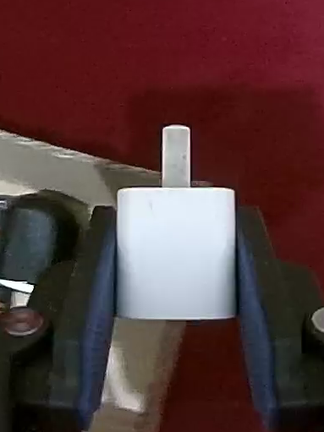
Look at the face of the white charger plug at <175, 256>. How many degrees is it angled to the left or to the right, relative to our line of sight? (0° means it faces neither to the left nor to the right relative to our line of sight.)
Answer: to the left by 1°
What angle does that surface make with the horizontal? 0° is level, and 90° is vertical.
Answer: 13°
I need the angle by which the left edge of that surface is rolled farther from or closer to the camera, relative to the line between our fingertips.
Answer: farther from the camera by 1°
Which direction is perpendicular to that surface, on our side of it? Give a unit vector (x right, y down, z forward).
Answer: x=-0.05, y=0.00, z=-1.00
